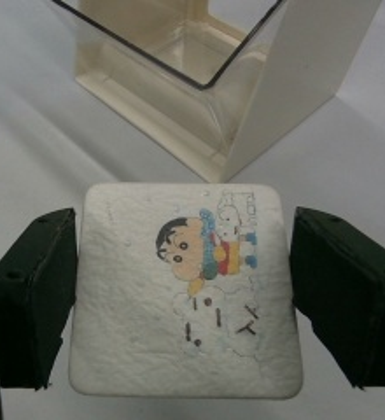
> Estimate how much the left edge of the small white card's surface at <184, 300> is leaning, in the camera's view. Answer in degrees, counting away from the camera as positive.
-2
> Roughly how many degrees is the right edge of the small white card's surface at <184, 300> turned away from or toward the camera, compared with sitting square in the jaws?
Toward by 3°
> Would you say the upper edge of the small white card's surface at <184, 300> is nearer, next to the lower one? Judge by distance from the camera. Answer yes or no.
No
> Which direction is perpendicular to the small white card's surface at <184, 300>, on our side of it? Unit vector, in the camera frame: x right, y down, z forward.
x=0.06, y=-0.39, z=-0.92
